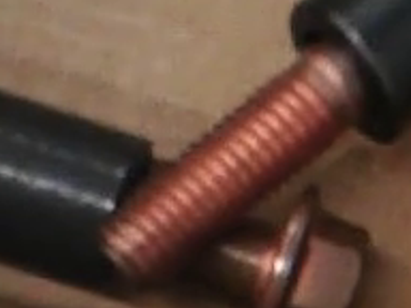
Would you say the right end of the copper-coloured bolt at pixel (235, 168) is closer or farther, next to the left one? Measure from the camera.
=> Farther
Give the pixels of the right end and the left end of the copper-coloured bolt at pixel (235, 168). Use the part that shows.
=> (354, 66) and (118, 267)
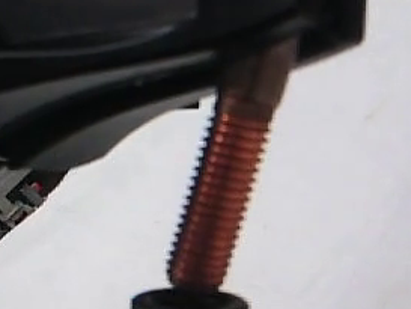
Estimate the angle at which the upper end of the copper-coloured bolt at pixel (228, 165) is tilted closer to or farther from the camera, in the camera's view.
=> 9 degrees closer
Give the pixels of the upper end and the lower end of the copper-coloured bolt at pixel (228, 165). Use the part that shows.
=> (266, 32) and (191, 291)
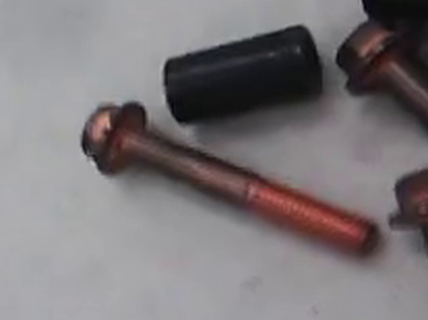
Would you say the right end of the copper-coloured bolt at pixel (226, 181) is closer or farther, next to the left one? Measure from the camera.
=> Closer
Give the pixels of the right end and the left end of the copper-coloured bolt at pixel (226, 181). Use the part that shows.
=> (374, 245) and (87, 120)
